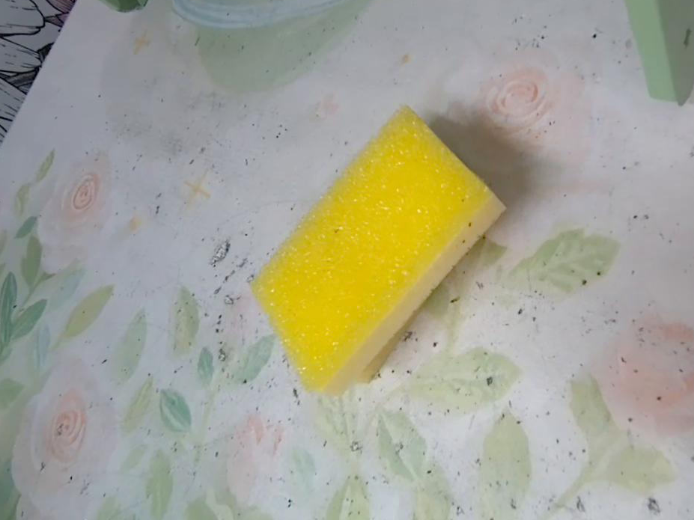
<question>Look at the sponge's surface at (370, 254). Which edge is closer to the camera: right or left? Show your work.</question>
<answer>Normal (right, down, forward): x=-0.62, y=-0.25, z=-0.74
Result: the right edge</answer>
